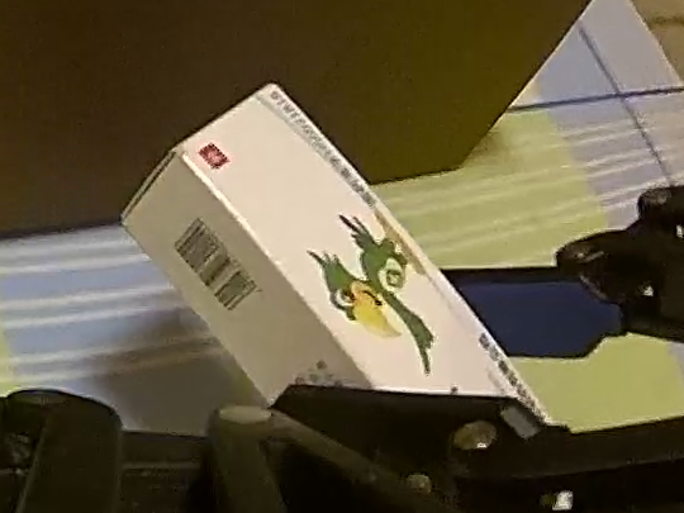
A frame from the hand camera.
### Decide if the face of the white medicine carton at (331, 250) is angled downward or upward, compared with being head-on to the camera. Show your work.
Normal (right, down, forward): (0.57, -0.50, -0.65)
Result: up

